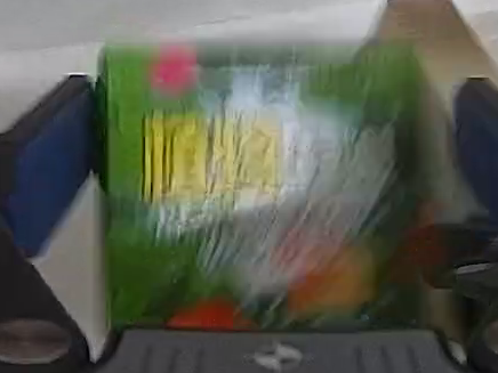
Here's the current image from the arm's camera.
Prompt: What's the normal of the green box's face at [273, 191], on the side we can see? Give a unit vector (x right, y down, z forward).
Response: [0.08, -0.22, -0.97]

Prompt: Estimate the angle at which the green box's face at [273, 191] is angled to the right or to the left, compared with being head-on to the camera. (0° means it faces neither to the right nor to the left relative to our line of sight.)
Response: 6 degrees right

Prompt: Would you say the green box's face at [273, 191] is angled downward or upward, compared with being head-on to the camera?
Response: up

